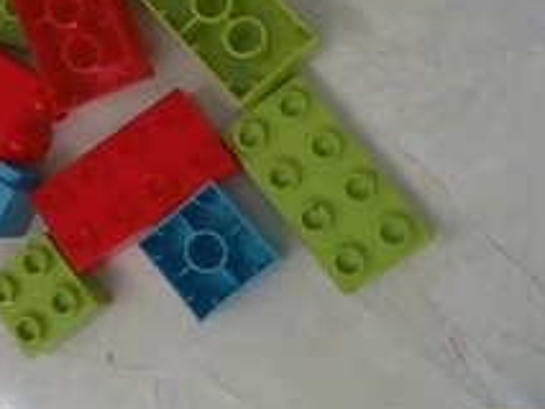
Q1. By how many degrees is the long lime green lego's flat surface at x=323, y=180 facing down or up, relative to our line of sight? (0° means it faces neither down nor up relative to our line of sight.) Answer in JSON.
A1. {"direction": "up", "degrees": 4}

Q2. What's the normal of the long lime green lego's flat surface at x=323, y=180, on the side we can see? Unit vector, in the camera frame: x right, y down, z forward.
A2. (-0.12, -0.04, -0.99)

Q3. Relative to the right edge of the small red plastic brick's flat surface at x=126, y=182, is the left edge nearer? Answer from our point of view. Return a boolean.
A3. False

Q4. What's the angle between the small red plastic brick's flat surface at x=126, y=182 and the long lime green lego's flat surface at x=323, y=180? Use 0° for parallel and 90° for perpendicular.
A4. 1 deg

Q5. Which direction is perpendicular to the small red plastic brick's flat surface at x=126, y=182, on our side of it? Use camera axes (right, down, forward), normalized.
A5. (-0.13, -0.02, -0.99)

